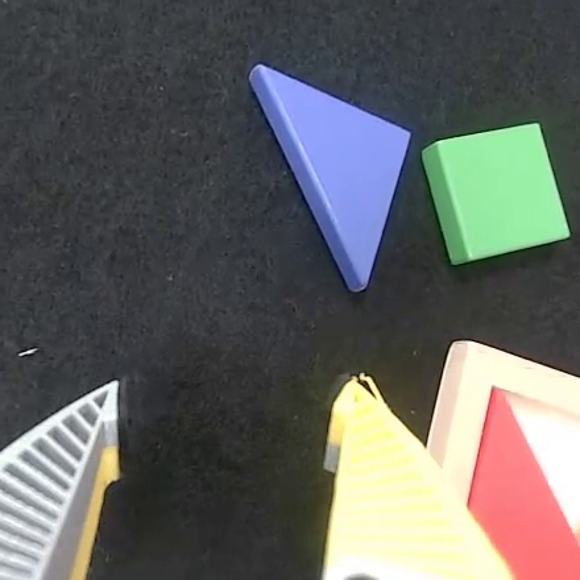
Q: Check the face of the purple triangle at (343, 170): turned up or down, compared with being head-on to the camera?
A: Up
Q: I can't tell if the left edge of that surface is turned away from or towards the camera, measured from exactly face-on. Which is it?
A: Towards
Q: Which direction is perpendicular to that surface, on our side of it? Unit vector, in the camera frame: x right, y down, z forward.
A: [0.41, -0.16, -0.90]
